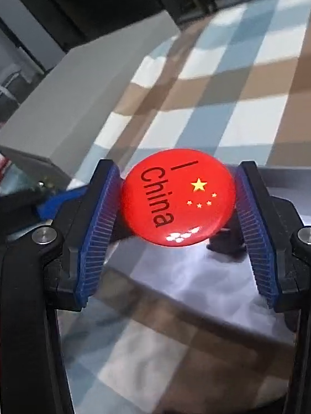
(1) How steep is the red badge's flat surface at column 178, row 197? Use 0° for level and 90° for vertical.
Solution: 31°
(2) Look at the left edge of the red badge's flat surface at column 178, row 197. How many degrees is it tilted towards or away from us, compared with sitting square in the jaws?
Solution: 4° away
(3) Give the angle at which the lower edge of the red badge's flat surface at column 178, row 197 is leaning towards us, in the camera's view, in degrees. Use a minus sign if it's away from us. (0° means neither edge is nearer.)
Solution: 29
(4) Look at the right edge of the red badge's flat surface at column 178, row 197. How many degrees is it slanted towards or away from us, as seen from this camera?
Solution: 4° towards
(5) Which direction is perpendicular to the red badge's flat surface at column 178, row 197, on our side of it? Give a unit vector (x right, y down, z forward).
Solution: (-0.11, -0.45, -0.88)
